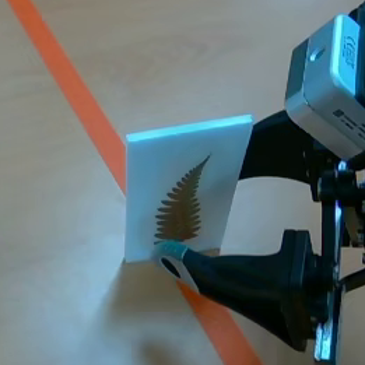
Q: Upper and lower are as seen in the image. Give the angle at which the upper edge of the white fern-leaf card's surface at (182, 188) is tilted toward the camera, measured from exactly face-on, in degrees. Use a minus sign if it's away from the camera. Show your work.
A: Normal (right, down, forward): (0.25, 0.76, -0.60)
Result: 52
